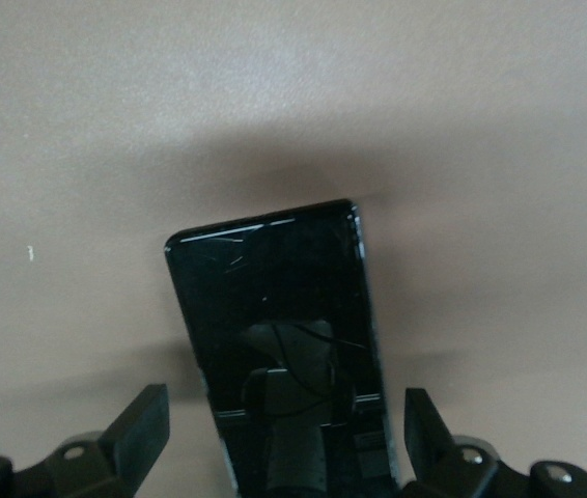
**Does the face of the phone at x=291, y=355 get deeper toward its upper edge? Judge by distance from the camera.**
No.

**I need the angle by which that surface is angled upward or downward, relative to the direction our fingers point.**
Down by 8 degrees.

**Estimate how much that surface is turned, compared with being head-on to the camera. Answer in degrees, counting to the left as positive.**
2

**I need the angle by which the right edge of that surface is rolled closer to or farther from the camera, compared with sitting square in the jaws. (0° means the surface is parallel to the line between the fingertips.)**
Farther by 1 degree.

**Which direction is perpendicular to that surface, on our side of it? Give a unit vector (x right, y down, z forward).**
x=-0.04, y=0.24, z=-0.97

